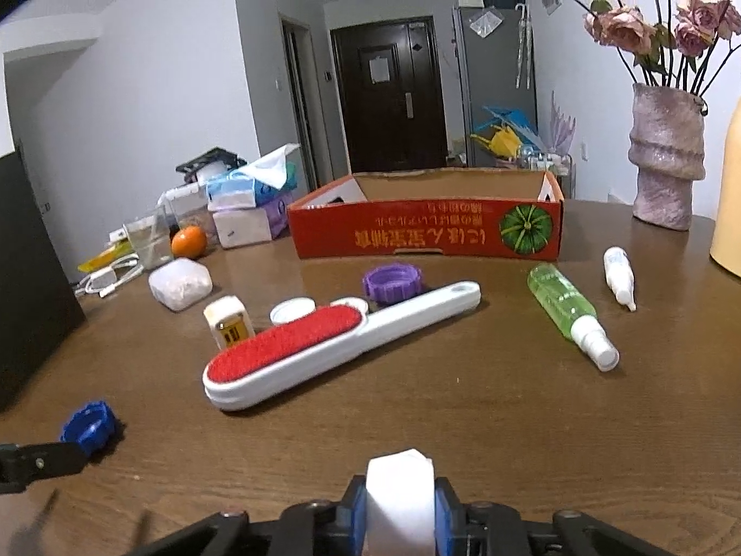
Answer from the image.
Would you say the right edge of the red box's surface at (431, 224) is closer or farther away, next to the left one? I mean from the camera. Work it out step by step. Normal (right, down, forward): [-0.31, 0.45, -0.84]
Result: Closer.
